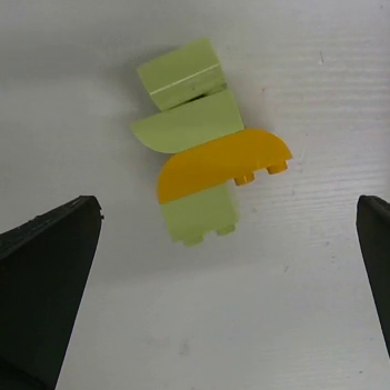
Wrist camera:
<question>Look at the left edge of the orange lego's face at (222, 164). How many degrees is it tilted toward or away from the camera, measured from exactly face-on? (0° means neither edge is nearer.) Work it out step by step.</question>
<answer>Normal (right, down, forward): [-0.13, 0.16, -0.98]
Result: 4 deg away from the camera</answer>
